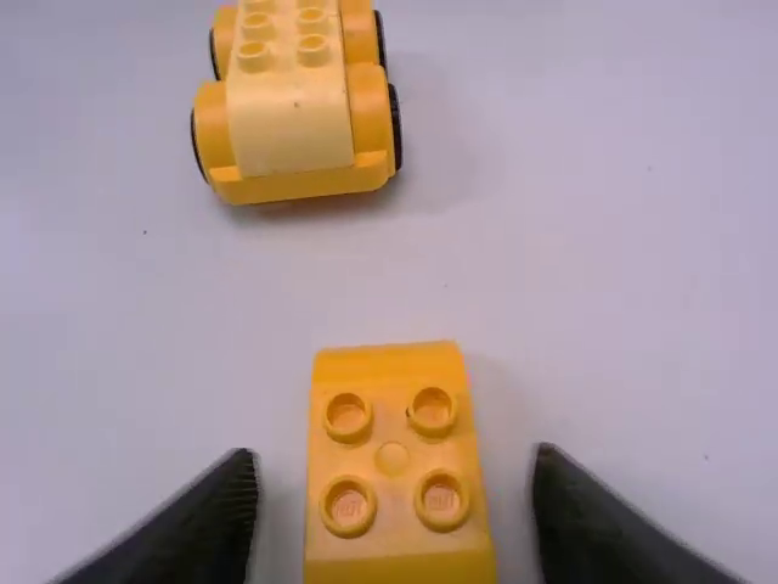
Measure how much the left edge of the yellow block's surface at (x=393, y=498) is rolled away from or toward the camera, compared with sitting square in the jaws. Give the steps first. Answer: Normal (right, down, forward): [-0.05, -0.53, -0.85]
Line between the fingertips: [1.00, -0.01, -0.01]
Result: 2 deg away.
